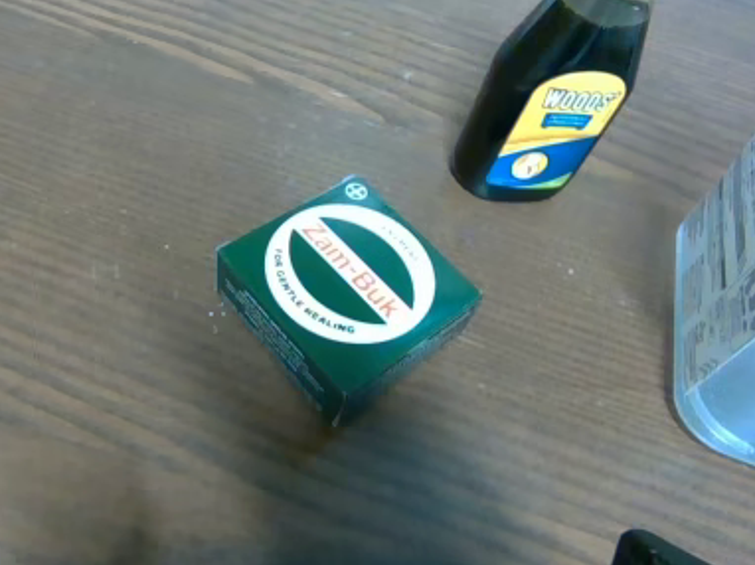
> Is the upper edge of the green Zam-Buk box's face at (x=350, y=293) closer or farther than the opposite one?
Farther
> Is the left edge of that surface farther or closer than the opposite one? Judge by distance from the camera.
Closer
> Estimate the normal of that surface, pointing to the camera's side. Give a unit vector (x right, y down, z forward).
(0.22, -0.56, -0.80)
